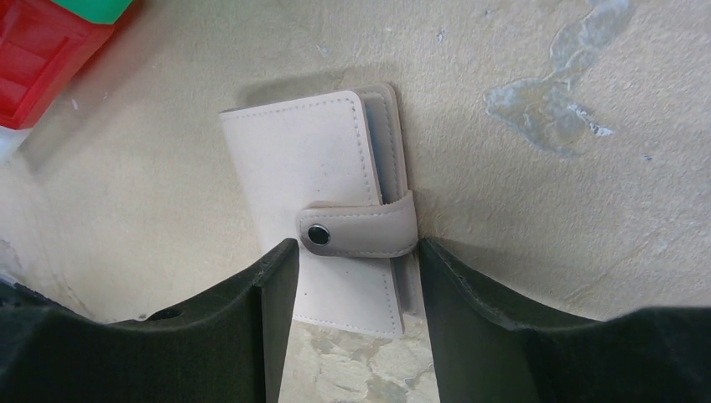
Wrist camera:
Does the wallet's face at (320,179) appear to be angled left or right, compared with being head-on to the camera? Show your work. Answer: Normal (right, down, forward): x=-0.43, y=0.32, z=-0.85
Result: left
